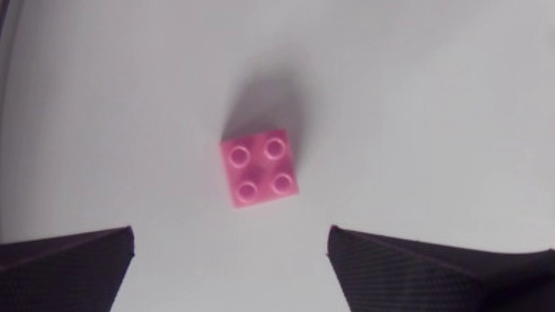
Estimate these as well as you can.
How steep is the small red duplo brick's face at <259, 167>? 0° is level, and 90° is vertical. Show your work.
Normal (right, down, forward): [0.15, 0.01, -0.99]
Up: [0.17, 0.07, -0.98]
Result: 3 degrees

